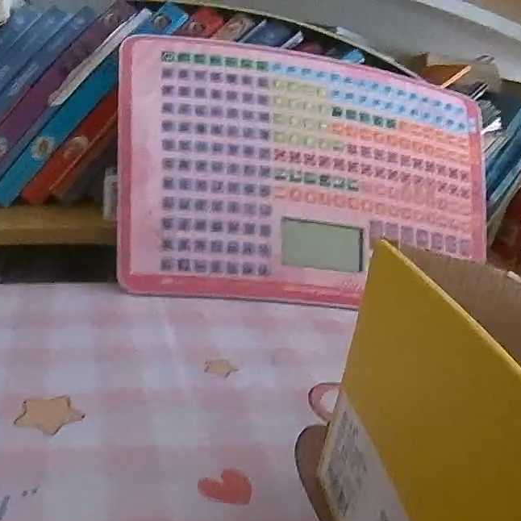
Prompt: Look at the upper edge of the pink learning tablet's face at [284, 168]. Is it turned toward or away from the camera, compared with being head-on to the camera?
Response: away

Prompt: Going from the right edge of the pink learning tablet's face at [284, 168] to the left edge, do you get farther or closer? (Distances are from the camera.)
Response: closer

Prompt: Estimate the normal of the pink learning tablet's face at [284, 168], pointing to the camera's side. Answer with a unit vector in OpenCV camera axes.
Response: (0.28, -0.08, -0.96)

